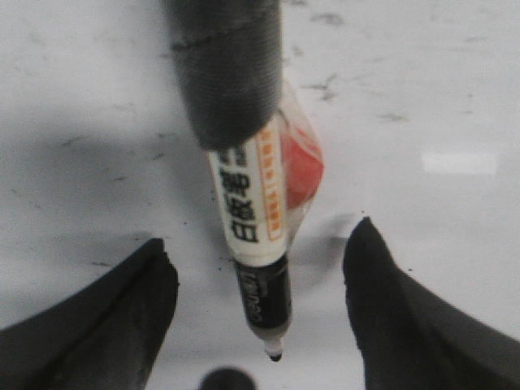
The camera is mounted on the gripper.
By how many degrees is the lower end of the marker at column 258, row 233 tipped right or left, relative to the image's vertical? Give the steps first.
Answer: Ends: lower column 275, row 361; upper column 243, row 116
Result: Right by 7 degrees.
